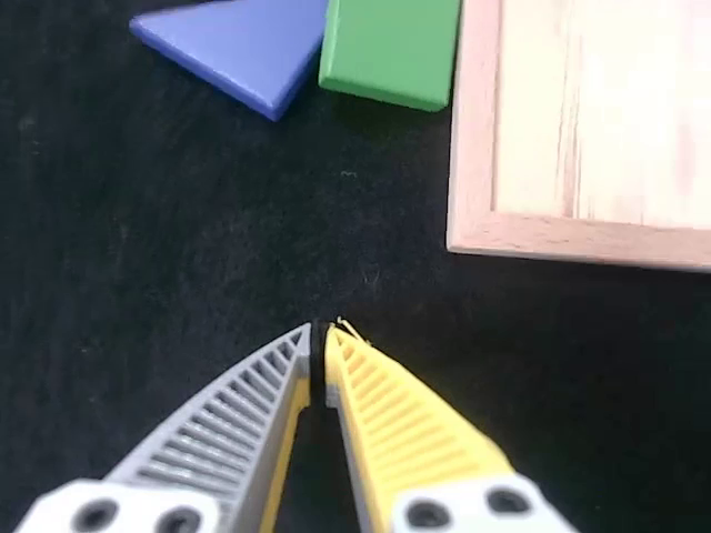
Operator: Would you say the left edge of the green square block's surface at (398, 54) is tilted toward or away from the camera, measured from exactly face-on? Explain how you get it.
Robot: Normal (right, down, forward): (0.12, -0.06, -0.99)
Result: toward
